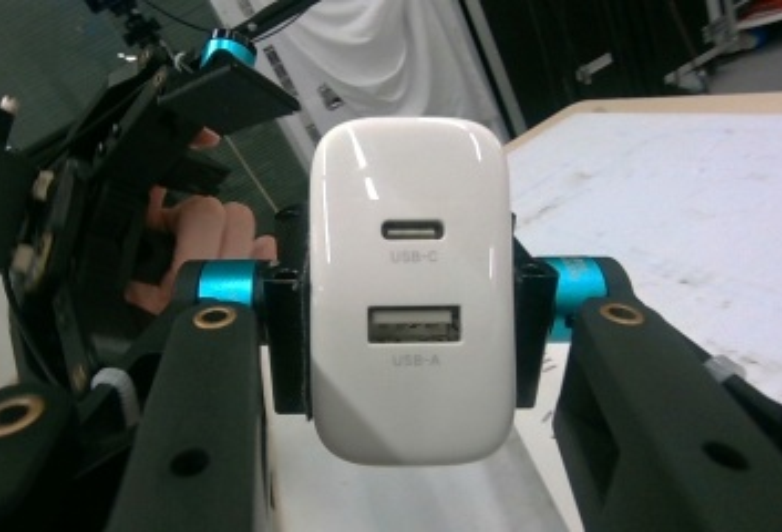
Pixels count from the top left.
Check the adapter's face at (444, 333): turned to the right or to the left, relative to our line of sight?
To the right
